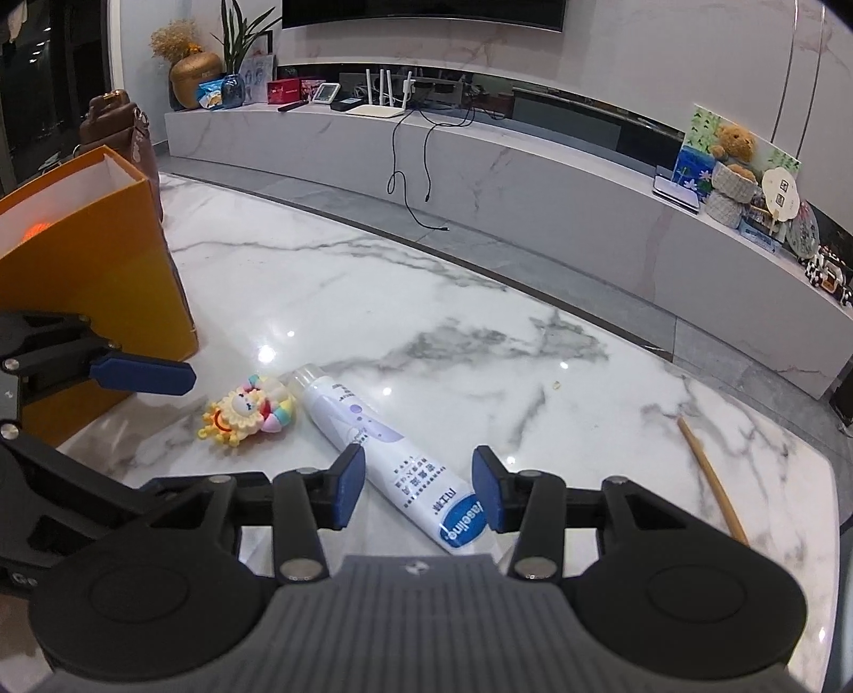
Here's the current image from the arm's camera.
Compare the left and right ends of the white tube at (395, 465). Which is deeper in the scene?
The left end.

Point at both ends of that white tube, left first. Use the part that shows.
(296, 367) and (500, 558)

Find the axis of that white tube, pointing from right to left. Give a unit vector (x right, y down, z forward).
[-0.73, -0.58, 0.37]

